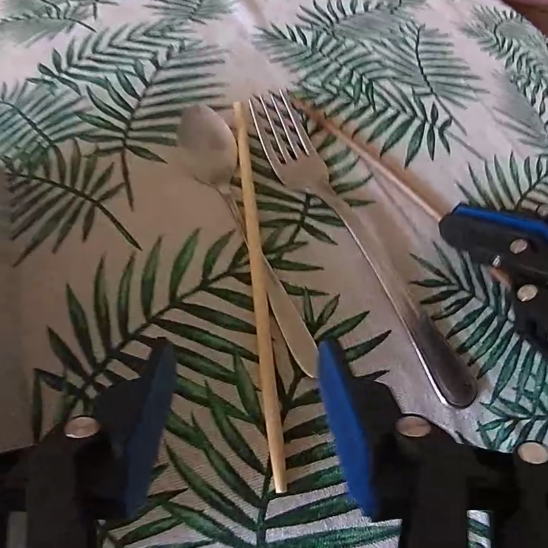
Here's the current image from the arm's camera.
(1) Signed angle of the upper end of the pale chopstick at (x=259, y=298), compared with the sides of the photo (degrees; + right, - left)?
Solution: -6
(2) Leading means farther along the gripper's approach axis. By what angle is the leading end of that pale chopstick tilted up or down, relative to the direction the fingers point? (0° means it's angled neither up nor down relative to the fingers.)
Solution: 44° up.
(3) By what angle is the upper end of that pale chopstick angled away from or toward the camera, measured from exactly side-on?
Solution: 29° away from the camera.
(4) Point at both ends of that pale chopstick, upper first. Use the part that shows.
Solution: (x=238, y=102) and (x=280, y=493)
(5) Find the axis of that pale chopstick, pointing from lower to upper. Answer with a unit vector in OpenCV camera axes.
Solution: x=-0.11, y=-0.89, z=0.44
